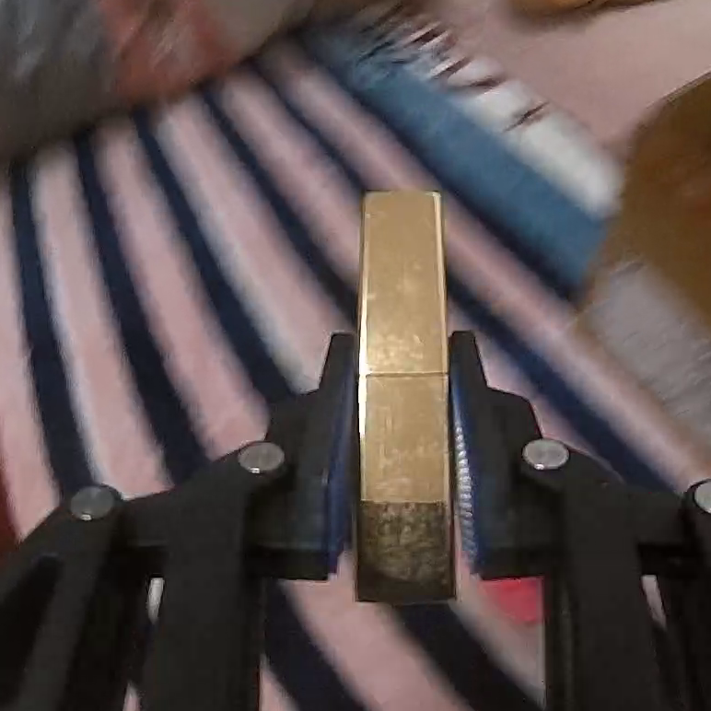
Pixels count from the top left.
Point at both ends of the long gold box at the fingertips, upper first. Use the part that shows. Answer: (401, 190) and (407, 606)
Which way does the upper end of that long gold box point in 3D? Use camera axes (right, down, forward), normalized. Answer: (0.02, -0.95, 0.32)
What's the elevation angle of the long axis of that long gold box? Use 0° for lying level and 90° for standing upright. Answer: 13 deg.
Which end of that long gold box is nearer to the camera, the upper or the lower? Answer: Lower.
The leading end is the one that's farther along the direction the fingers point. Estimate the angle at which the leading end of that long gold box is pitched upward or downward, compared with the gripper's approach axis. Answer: Up by 40 deg.
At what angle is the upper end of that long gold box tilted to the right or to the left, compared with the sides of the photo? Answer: Left by 1 deg.
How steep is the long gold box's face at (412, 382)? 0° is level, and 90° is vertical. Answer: 14 deg.
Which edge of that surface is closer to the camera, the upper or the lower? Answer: Lower.
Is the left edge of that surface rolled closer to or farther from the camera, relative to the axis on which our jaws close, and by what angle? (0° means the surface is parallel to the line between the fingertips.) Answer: Farther by 5 deg.
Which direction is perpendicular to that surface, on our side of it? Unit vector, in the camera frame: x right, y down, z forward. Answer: (-0.14, -0.33, -0.93)
